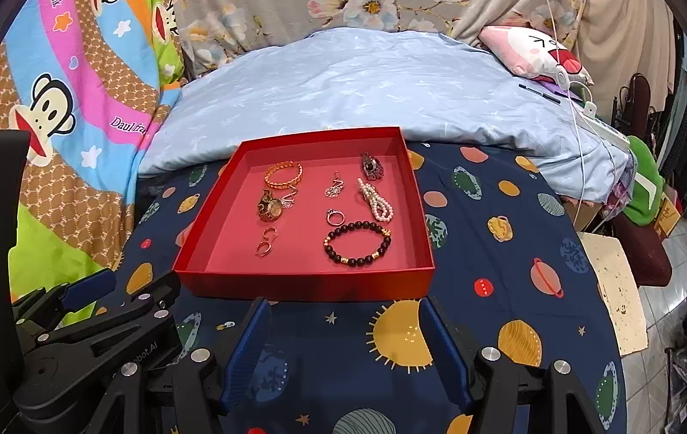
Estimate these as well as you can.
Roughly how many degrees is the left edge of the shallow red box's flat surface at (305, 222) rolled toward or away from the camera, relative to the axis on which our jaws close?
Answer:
6° away.
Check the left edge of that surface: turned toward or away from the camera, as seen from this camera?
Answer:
Away.
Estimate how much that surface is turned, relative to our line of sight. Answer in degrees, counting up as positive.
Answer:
44
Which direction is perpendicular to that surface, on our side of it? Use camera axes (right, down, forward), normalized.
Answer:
[-0.11, -0.69, -0.71]
